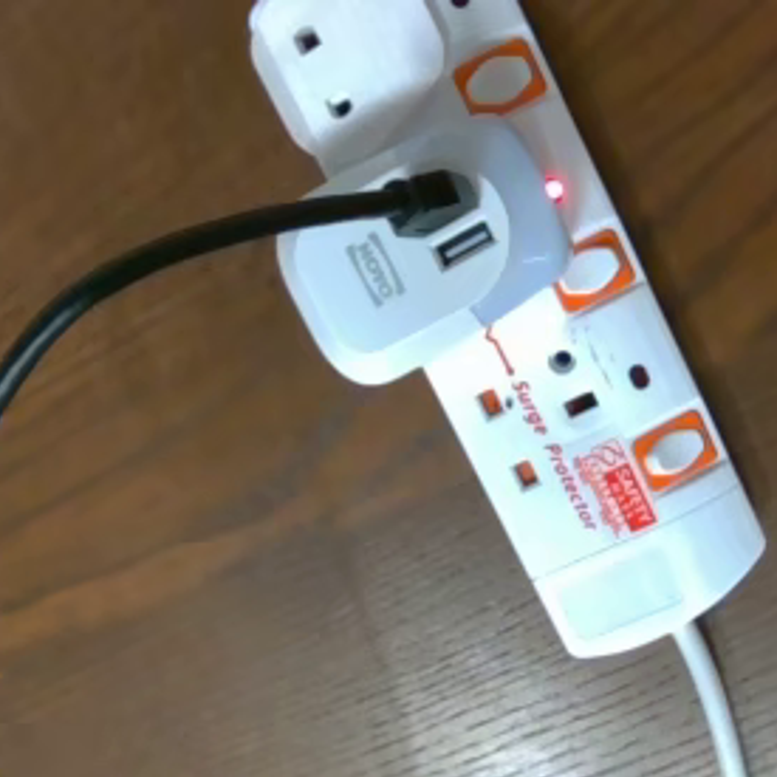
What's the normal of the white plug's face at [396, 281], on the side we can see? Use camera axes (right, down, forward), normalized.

(-0.28, 0.21, -0.94)

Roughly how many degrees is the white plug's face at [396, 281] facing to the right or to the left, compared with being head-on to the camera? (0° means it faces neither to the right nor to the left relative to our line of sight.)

16 degrees left.

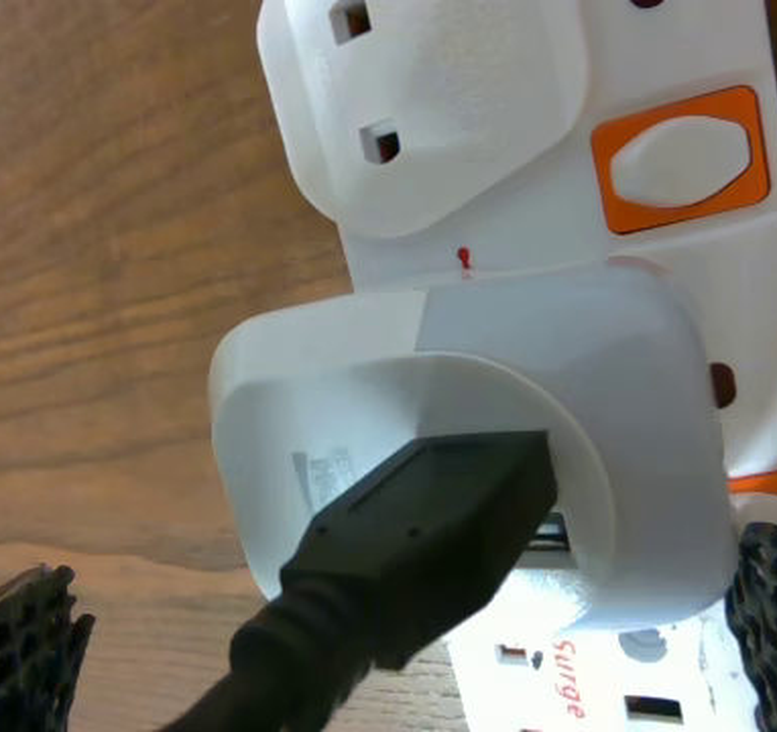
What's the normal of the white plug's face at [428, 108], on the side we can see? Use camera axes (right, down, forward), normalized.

(-0.40, 0.29, -0.87)

